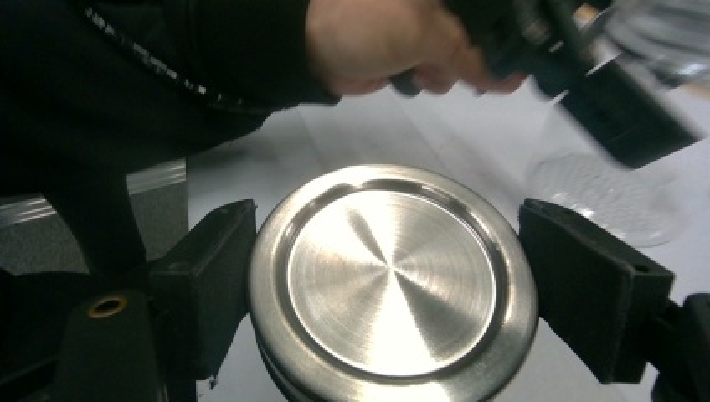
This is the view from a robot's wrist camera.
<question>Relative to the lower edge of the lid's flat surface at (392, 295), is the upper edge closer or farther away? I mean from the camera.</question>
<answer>farther away</answer>
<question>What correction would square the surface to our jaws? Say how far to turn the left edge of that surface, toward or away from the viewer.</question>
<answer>turn it away from the viewer by 1 degree</answer>
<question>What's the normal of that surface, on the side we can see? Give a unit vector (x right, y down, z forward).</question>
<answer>x=0.03, y=-0.59, z=-0.81</answer>
